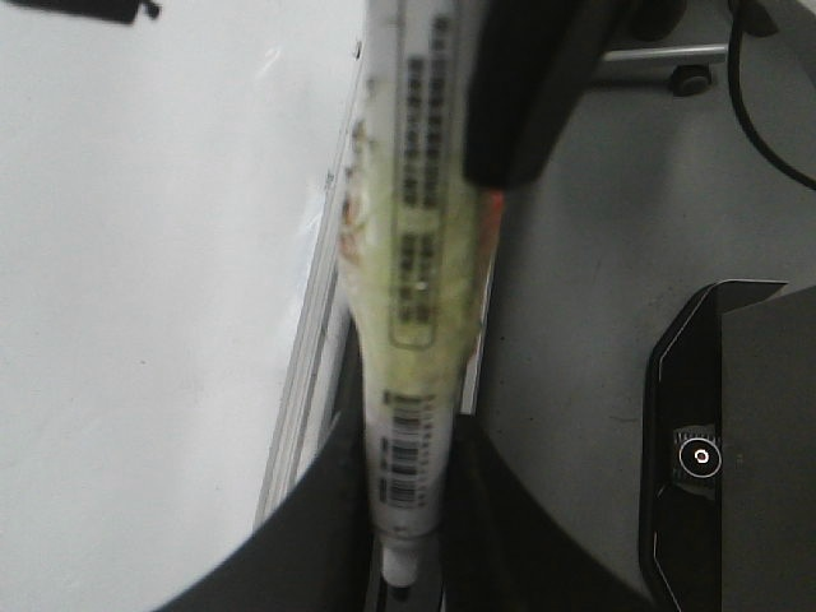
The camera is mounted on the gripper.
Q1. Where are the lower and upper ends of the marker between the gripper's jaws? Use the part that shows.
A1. (408,587) and (414,0)

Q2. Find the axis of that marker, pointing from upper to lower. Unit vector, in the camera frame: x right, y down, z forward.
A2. [-0.01, 0.84, 0.54]

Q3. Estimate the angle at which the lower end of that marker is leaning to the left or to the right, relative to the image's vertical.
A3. to the left by 1 degree

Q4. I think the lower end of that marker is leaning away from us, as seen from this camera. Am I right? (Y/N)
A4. Y

